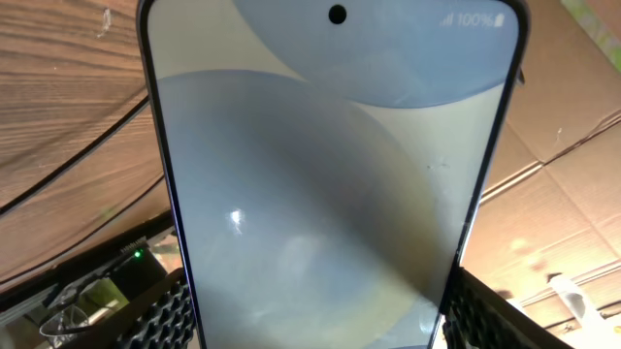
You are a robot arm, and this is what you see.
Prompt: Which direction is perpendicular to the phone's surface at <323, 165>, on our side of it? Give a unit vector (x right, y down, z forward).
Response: (-0.01, 0.42, -0.91)

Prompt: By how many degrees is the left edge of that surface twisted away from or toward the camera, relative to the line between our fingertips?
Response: 0°

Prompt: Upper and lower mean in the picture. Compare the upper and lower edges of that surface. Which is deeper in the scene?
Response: the lower edge

